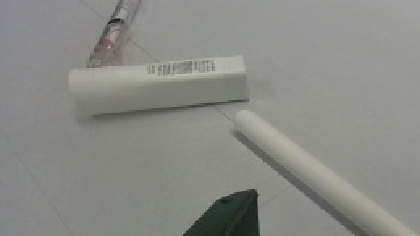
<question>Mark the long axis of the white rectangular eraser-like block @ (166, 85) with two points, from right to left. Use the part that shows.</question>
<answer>(246, 76) and (72, 96)</answer>
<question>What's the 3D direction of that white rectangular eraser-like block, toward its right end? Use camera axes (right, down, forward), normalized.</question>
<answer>x=0.98, y=-0.17, z=-0.12</answer>
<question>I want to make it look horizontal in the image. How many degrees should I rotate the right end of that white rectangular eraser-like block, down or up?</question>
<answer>Turn it down by 7°</answer>
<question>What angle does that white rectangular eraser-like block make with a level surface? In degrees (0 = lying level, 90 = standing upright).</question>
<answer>1°</answer>
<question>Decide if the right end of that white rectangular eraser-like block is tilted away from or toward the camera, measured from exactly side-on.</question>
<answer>Toward the camera</answer>
